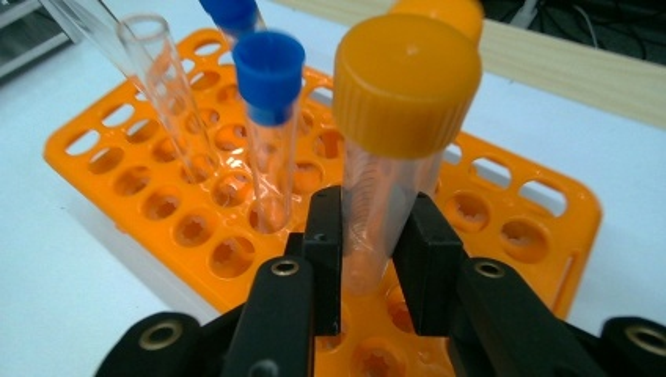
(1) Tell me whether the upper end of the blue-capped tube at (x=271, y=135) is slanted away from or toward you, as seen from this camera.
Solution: Toward me.
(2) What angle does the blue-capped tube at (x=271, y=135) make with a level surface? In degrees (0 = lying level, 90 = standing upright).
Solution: 77°.
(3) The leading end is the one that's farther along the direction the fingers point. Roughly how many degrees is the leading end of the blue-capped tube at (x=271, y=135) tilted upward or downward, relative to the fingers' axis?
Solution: Downward by 48°.
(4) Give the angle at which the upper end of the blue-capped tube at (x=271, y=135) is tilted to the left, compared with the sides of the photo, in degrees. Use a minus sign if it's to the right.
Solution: 1
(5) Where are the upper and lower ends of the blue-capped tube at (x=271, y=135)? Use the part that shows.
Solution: (x=271, y=31) and (x=272, y=231)
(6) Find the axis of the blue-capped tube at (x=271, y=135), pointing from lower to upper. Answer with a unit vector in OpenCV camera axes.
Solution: [0.15, -0.51, -0.85]
